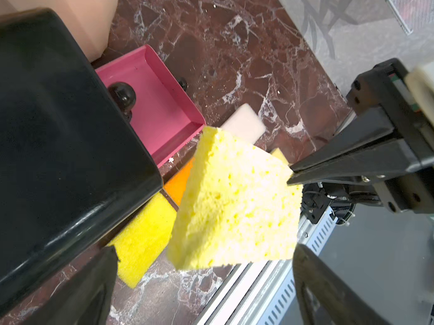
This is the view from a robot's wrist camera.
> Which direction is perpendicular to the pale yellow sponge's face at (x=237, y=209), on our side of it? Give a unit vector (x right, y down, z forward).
(0.63, 0.19, -0.76)
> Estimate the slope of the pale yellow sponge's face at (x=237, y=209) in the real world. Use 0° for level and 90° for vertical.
23 degrees
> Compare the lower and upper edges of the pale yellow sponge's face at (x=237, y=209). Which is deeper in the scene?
the lower edge
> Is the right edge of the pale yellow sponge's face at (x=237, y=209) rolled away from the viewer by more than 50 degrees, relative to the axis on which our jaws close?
nope
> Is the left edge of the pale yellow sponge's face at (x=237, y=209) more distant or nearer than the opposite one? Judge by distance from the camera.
nearer
